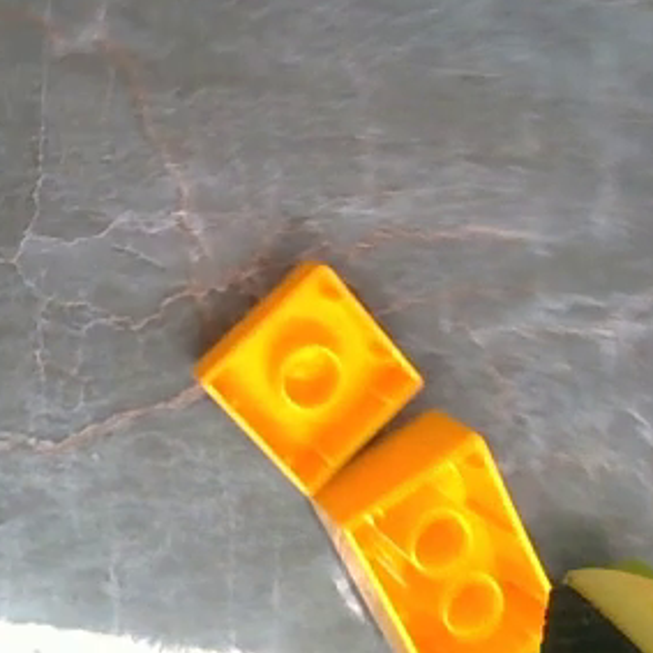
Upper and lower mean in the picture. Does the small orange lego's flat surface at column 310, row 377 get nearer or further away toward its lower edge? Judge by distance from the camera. further away
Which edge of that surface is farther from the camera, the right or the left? right
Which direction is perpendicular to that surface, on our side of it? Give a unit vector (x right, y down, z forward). x=0.34, y=0.14, z=-0.93
